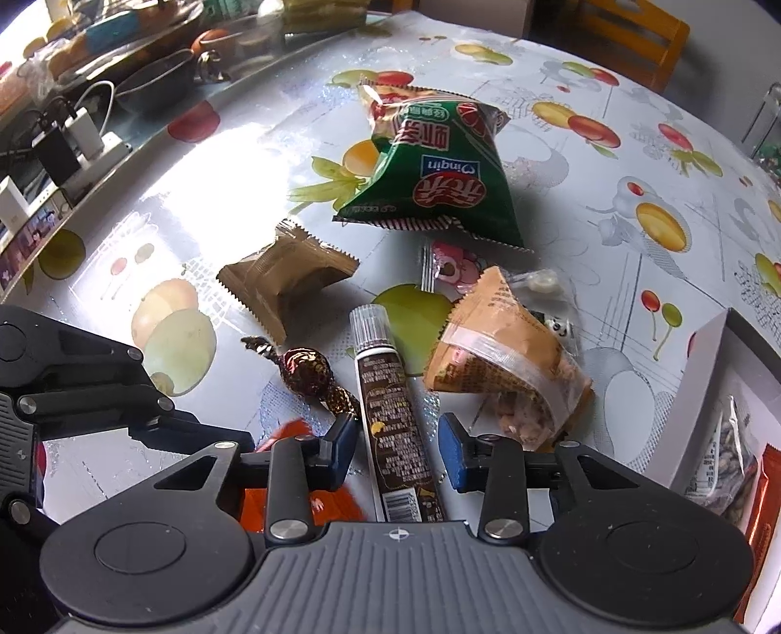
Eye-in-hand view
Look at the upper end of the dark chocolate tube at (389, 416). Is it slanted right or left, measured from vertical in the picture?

left

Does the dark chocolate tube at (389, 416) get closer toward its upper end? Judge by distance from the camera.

no

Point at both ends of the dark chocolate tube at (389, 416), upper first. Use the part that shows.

(365, 304) and (415, 527)

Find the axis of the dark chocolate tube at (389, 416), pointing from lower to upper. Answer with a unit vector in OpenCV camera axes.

[-0.21, -0.89, 0.40]

